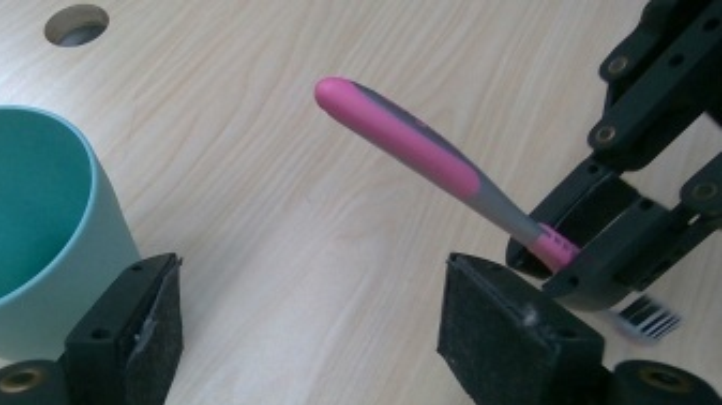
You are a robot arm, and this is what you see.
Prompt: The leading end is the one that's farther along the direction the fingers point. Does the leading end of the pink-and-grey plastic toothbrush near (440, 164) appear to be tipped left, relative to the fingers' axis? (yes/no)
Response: No

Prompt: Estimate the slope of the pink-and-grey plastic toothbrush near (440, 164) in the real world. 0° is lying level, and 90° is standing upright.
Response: 40 degrees

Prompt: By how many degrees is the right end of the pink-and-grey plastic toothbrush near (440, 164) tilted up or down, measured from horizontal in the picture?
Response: Down by 36 degrees

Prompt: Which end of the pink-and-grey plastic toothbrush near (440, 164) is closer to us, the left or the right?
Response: The left end

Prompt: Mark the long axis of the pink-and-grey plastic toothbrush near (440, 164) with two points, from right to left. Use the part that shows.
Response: (570, 260) and (321, 77)

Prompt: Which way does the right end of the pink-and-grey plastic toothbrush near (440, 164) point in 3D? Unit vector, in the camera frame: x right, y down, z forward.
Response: [0.69, 0.41, 0.59]

